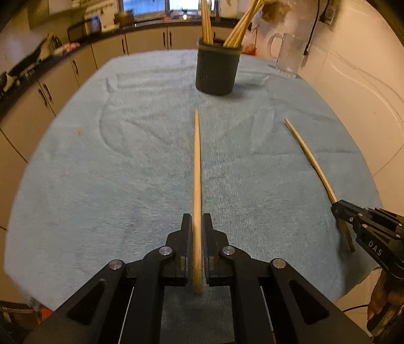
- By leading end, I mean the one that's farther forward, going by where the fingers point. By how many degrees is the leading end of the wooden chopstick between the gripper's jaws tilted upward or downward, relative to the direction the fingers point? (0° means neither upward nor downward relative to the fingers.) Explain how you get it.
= Ends: upper (x=197, y=109); lower (x=197, y=295)
Axis, lower to upper (right, down, forward): x=-0.02, y=-0.76, z=0.65
Fingers: x=-0.04, y=-0.24, z=0.97
Result: 35° up
